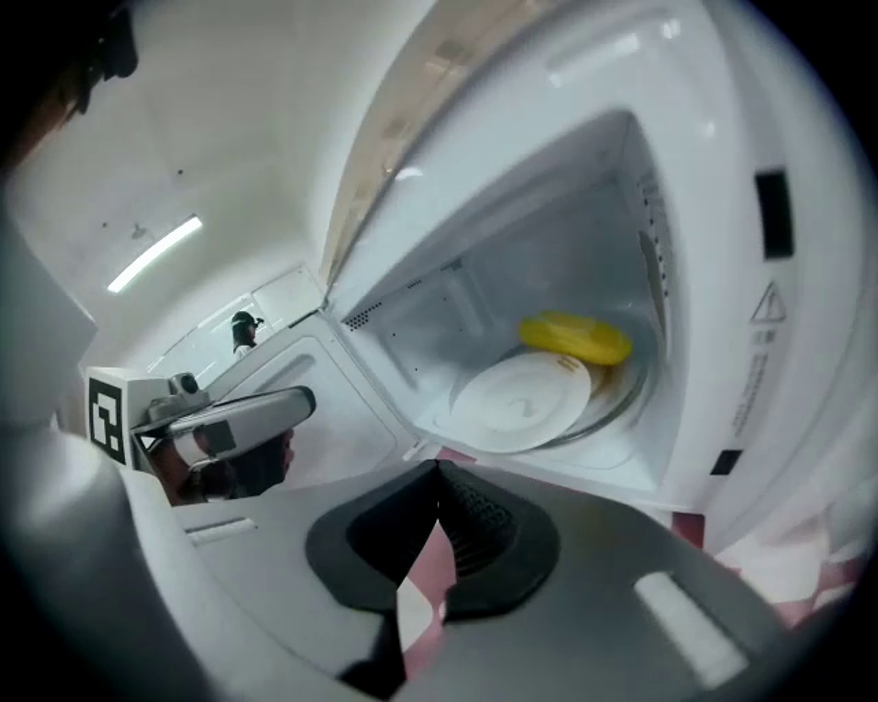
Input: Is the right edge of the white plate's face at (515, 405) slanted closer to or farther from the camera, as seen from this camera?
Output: closer
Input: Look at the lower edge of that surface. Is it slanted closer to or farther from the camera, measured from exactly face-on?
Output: closer
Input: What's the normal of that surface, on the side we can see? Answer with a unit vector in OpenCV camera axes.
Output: [-0.54, -0.77, -0.34]
